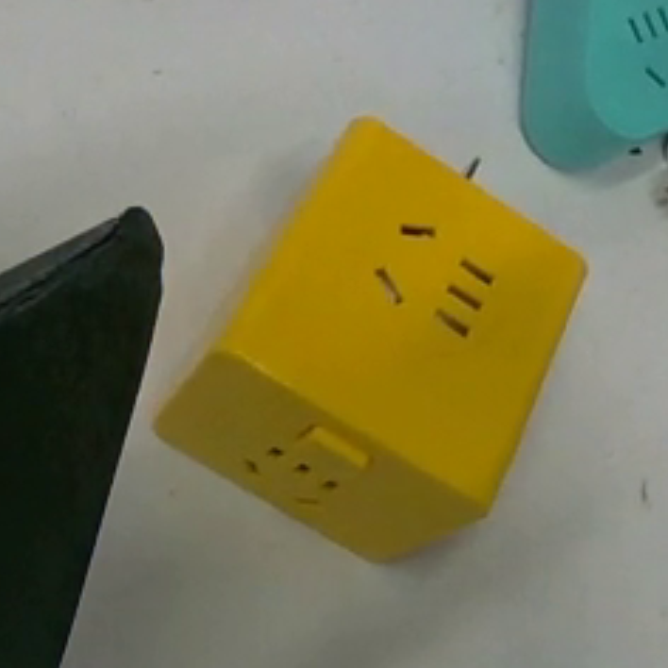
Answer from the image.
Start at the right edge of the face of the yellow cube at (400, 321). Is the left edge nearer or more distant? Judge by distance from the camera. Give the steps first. Normal (right, down, forward): x=0.33, y=-0.30, z=-0.89
Result: Nearer.
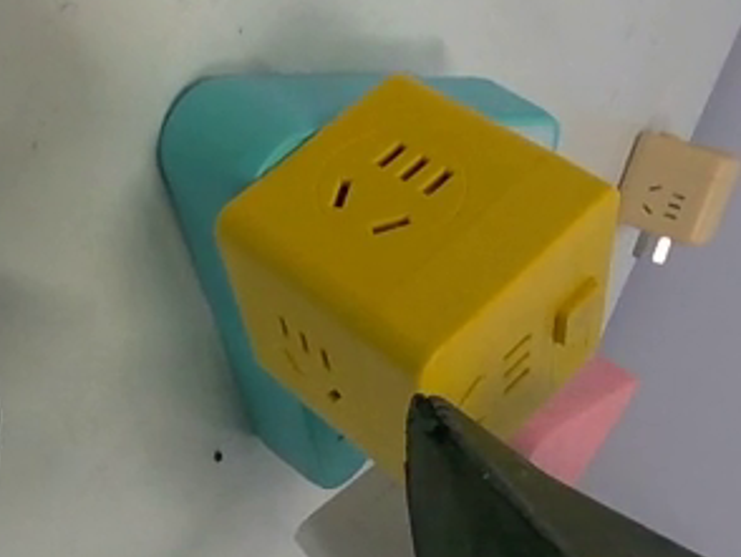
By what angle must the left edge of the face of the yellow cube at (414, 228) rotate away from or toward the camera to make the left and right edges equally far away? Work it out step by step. Normal (right, down, forward): x=-0.12, y=-0.52, z=-0.85
Result: Turn it toward the camera by 6°.
